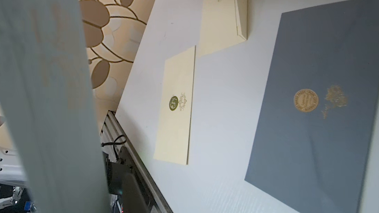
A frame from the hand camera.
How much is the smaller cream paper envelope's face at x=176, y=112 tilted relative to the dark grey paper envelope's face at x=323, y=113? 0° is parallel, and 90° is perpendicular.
0°
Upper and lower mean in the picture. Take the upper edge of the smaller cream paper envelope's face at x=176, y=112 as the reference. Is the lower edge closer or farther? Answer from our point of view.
closer
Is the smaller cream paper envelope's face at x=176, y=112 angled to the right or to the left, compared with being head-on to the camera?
left
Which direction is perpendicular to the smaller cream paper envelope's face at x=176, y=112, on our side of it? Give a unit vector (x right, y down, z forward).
[-0.78, -0.22, -0.59]
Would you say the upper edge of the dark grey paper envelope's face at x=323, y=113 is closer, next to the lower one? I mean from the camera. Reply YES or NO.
NO
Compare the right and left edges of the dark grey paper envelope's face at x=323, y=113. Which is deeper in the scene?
left
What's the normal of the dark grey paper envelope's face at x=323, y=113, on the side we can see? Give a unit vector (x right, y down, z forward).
[-0.77, -0.22, -0.59]
